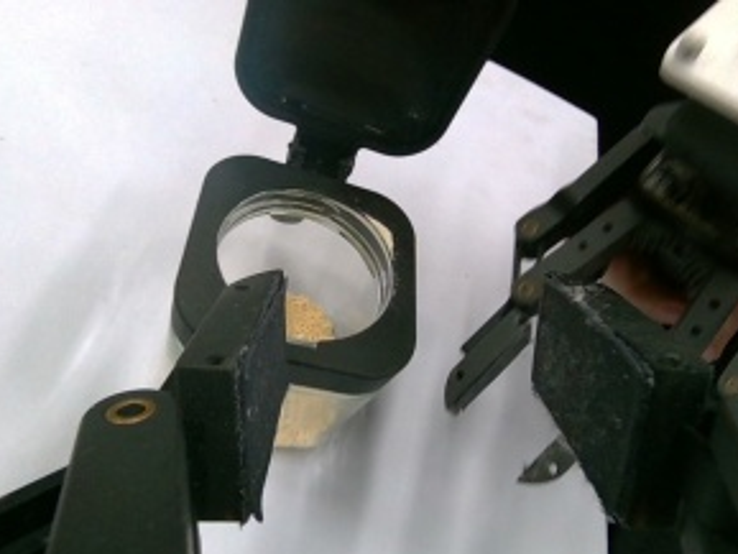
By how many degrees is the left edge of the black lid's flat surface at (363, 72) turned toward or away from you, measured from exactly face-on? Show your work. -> Normal (right, down, forward): x=-0.01, y=0.73, z=-0.68
Result: 1 deg away
